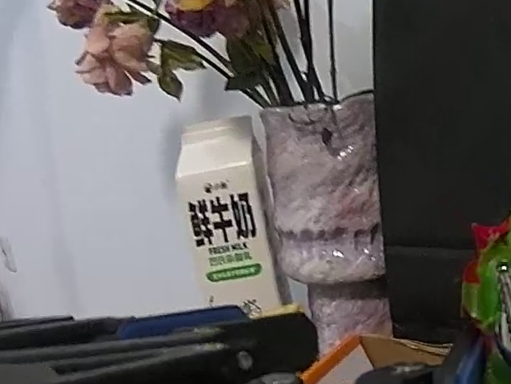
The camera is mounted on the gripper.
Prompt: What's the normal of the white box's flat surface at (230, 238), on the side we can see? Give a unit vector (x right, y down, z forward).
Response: x=-0.16, y=0.16, z=-0.97

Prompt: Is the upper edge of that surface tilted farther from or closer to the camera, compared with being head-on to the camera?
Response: Closer.

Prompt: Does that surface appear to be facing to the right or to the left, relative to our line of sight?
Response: Left.

